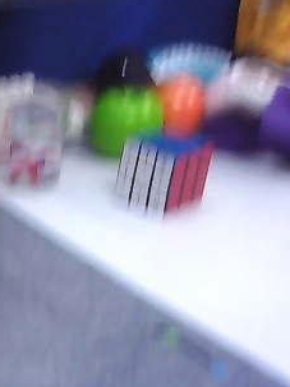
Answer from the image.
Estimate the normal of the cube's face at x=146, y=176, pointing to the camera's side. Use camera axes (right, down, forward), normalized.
(-0.61, 0.19, -0.77)

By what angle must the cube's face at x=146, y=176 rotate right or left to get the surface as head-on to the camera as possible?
Turn it right by 38 deg.

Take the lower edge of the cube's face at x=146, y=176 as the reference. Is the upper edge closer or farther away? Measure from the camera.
Closer.

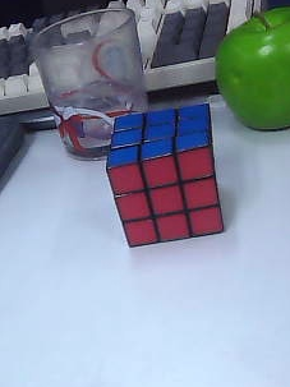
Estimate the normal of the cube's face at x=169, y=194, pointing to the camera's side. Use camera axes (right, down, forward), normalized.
(0.01, 0.52, -0.85)

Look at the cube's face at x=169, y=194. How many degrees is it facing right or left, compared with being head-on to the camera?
Right by 3 deg.

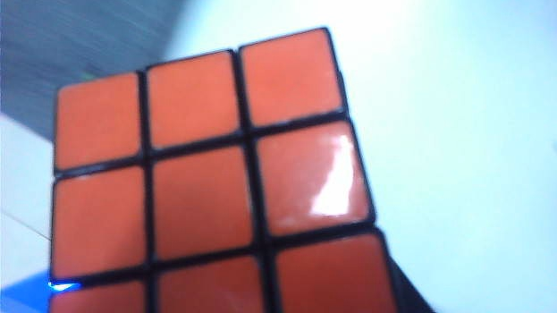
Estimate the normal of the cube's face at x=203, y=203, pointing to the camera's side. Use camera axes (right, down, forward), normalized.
(-0.05, -0.16, -0.99)

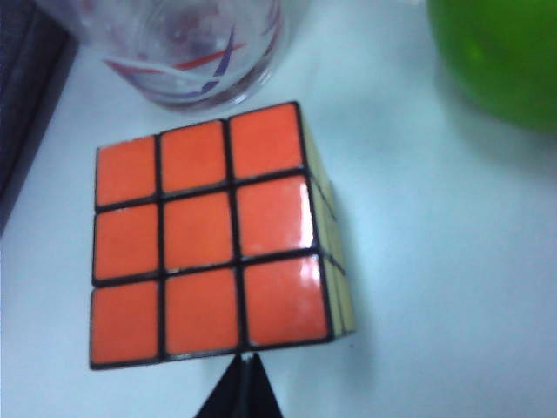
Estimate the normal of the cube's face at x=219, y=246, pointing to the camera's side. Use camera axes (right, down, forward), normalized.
(-0.22, -0.27, -0.94)

